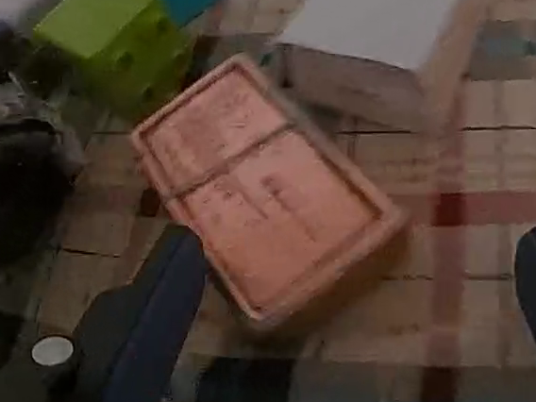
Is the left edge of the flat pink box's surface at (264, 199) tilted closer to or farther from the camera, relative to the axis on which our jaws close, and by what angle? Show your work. Normal (right, down, forward): x=-0.32, y=-0.48, z=-0.82
Line between the fingertips: x=0.99, y=0.02, z=-0.15
Result: farther by 12 deg
